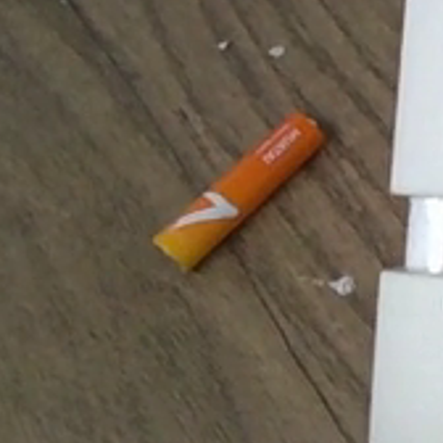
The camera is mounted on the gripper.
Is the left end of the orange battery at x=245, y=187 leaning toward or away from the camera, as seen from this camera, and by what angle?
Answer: toward by 8°
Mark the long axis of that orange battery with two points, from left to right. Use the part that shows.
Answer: x=170, y=255 and x=316, y=124
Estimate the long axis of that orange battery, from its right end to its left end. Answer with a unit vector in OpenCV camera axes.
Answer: x=-0.70, y=0.70, z=-0.10
